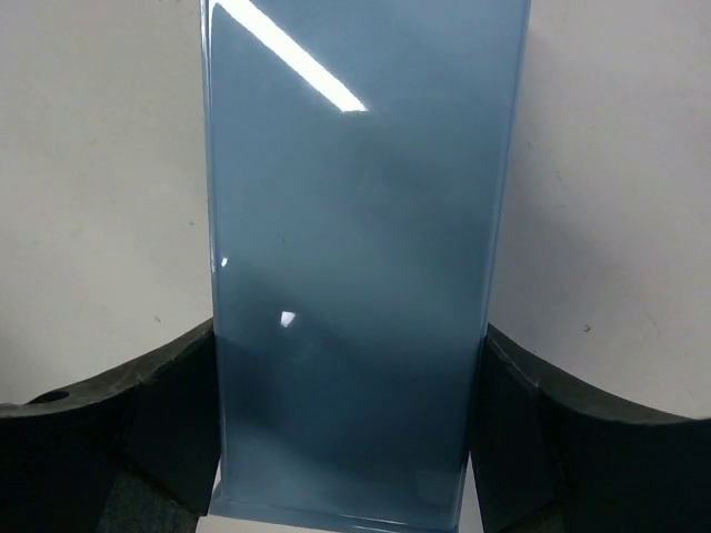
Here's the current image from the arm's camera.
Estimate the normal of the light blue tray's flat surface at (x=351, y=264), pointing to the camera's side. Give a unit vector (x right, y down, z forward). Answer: (-0.10, 0.25, -0.96)
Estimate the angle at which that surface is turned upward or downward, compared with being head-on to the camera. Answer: down by 14 degrees
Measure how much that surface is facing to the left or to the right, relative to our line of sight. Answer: left by 6 degrees
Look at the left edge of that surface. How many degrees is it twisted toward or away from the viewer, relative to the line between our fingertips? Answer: away by 4 degrees
